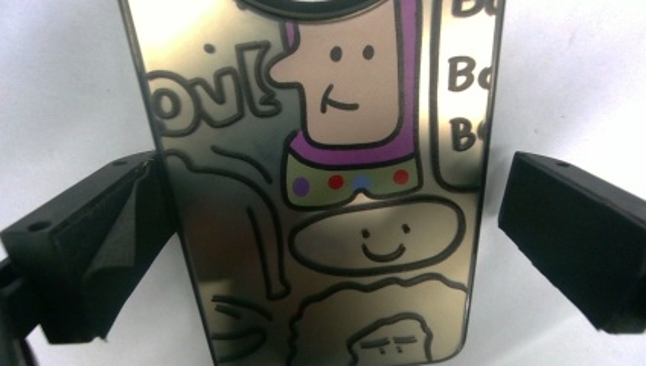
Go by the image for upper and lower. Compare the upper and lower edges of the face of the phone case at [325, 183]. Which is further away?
Lower
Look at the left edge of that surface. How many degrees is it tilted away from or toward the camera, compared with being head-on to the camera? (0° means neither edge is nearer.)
Toward by 4 deg
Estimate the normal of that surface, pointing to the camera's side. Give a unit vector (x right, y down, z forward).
[0.05, 0.35, -0.94]
